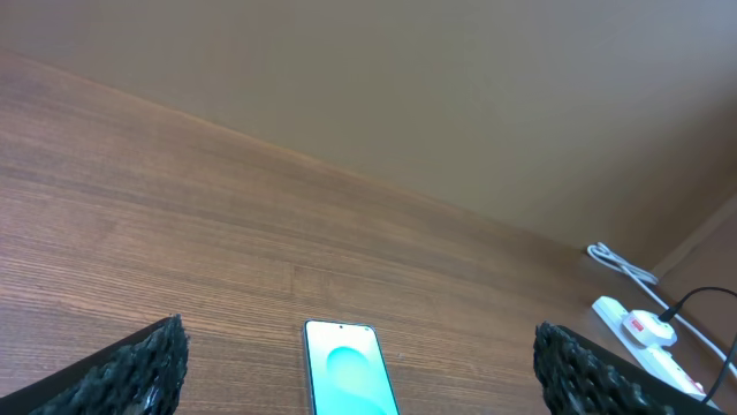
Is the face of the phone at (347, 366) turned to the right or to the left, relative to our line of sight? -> right
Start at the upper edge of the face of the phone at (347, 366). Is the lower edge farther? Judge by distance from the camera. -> no
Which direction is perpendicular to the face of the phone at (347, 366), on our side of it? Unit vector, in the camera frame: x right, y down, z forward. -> (0.41, -0.79, -0.46)
